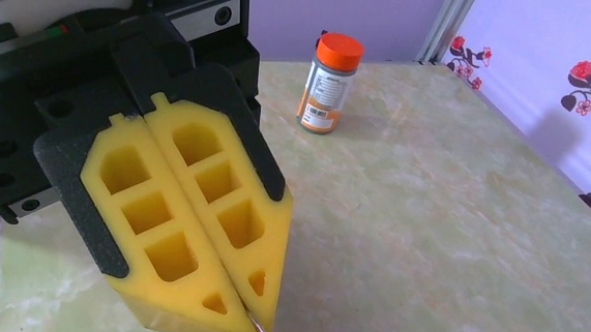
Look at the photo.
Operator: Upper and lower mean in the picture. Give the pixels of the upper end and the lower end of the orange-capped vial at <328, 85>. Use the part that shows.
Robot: <344, 34> and <313, 132>
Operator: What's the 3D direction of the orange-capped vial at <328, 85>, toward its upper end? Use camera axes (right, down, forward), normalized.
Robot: (0.22, -0.76, -0.61)
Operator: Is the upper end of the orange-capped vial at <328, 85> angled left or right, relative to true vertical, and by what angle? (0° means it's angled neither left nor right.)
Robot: 1° left
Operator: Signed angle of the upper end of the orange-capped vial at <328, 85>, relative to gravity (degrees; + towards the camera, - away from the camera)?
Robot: -1
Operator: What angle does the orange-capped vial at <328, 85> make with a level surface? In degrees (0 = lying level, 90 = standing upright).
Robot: 88°
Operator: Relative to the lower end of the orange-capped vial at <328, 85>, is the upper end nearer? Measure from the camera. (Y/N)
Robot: Y
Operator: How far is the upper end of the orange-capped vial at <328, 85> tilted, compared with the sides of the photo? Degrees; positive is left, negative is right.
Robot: -17
